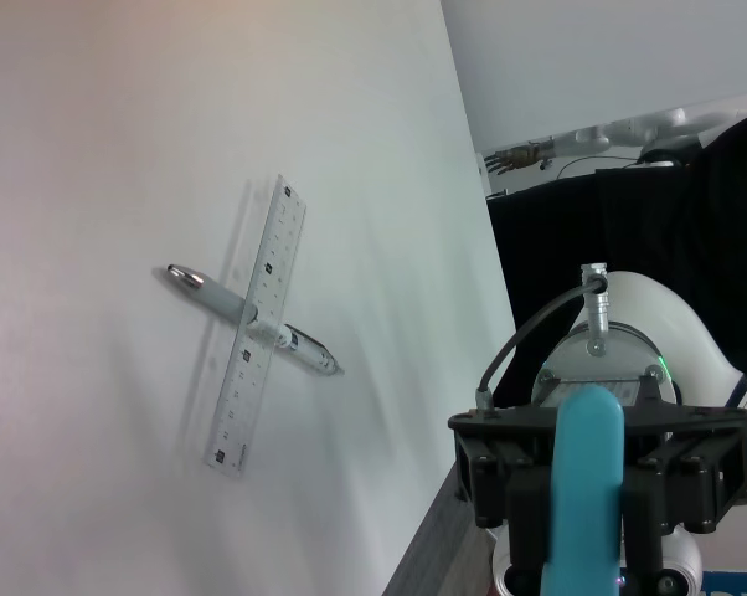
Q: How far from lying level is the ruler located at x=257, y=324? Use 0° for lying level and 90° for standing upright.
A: 0°
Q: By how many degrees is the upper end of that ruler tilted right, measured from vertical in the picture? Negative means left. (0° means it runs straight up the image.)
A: 14
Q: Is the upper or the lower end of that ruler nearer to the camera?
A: the lower end
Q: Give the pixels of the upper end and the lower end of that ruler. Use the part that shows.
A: x=293, y=180 and x=220, y=474
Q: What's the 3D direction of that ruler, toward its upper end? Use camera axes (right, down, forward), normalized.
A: (0.14, -0.86, 0.49)
